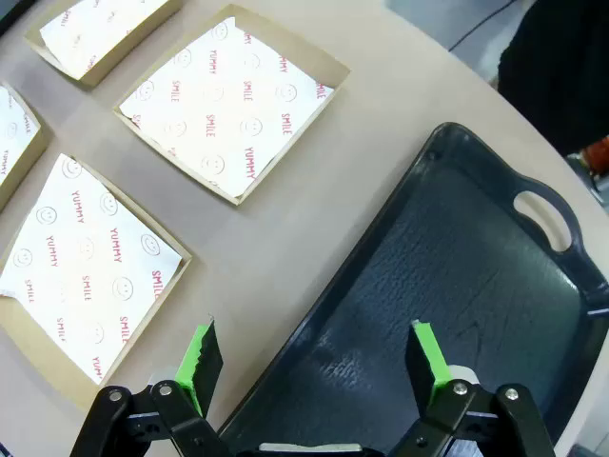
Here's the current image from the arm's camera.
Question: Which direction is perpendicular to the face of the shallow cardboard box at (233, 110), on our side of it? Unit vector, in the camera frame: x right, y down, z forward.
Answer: x=0.12, y=-0.18, z=-0.98

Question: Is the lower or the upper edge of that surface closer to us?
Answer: Lower

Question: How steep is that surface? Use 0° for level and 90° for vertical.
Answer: 0°

